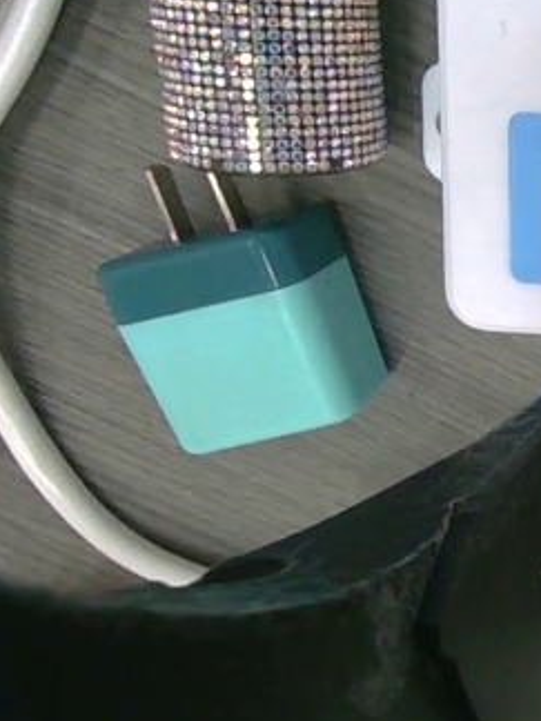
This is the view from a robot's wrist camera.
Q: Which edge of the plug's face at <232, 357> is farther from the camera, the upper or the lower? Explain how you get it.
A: Normal (right, down, forward): x=-0.42, y=0.40, z=-0.82
Result: Lower.
